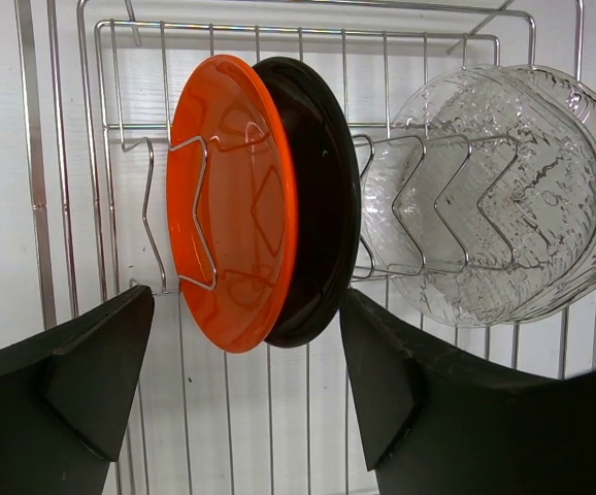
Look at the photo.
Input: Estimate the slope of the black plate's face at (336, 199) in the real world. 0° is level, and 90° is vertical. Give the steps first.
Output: Normal (right, down, forward): [-0.72, 0.10, -0.69]
Up: [0.26, 0.11, -0.96]
Result: 61°
